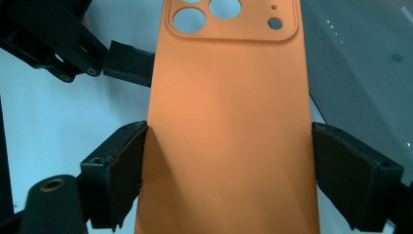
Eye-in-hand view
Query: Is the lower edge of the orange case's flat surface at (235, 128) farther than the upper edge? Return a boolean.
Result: False
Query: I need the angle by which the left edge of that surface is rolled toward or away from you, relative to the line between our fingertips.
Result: Away from me by 3°.
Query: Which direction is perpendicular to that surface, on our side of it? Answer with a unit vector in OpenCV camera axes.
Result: (-0.04, -0.23, -0.97)
